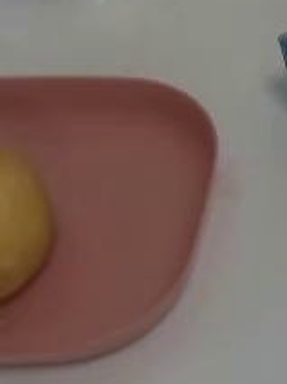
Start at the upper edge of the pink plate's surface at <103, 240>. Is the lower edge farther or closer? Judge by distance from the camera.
closer
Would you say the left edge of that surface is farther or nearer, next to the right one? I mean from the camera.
farther
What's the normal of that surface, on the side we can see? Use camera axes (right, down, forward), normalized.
x=-0.26, y=-0.60, z=-0.75
